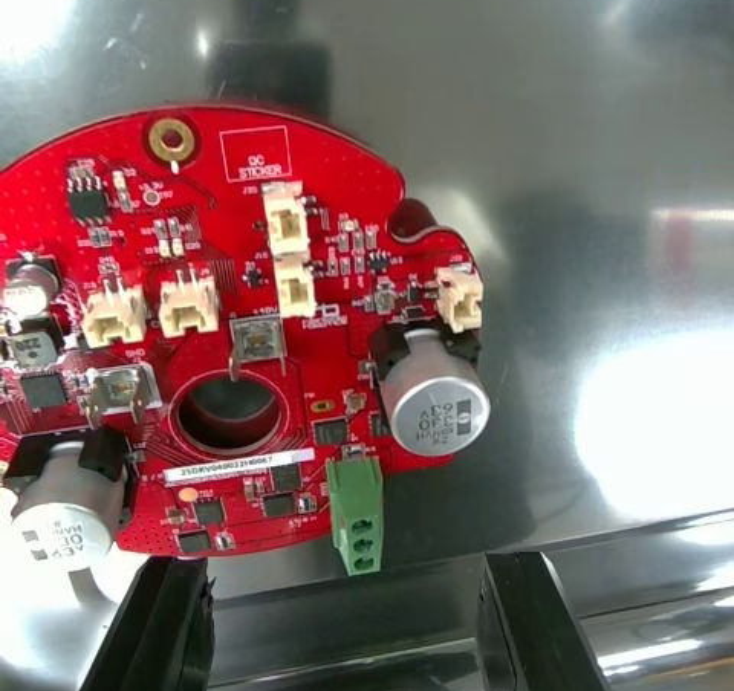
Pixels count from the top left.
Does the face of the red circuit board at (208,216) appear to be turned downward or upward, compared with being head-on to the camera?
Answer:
down
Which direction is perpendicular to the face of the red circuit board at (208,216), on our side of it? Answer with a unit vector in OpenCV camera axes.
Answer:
x=0.17, y=0.55, z=-0.82
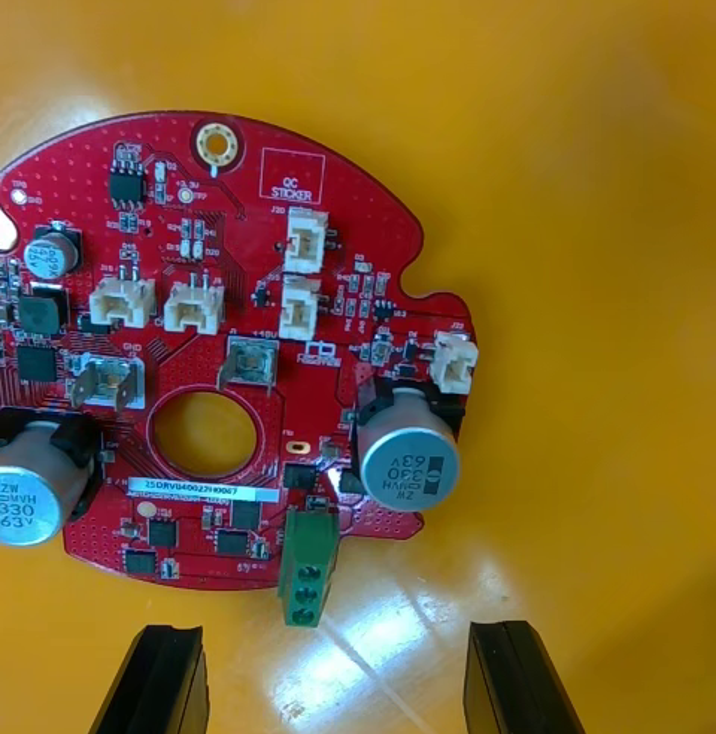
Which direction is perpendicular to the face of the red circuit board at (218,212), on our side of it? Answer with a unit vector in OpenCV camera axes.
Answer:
x=0.06, y=0.41, z=-0.91
